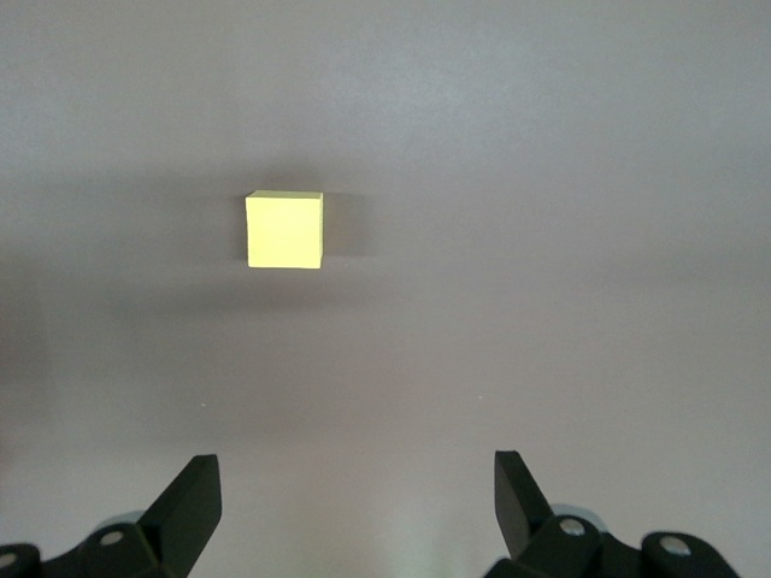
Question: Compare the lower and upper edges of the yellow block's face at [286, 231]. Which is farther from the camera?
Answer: lower

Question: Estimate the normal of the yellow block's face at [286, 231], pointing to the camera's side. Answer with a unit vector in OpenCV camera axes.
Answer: (0.10, 0.29, -0.95)

